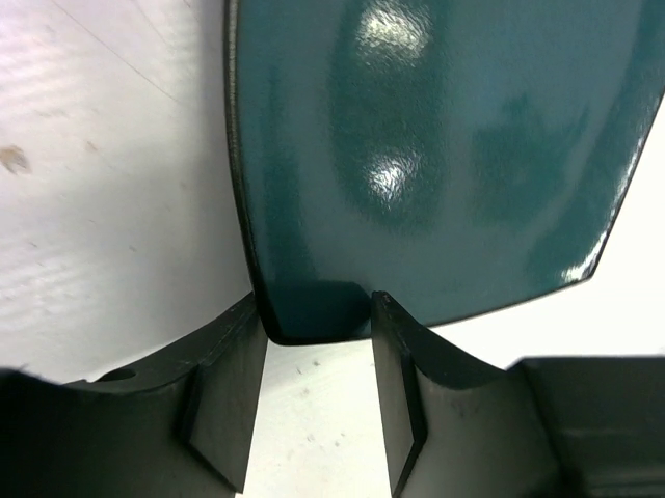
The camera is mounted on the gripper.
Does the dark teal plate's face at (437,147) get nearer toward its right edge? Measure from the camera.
no

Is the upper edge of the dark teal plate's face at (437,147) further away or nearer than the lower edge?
nearer

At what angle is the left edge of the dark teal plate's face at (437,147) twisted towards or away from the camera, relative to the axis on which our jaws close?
23 deg towards

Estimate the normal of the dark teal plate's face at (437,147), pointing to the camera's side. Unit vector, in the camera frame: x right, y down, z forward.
[0.38, 0.35, -0.86]

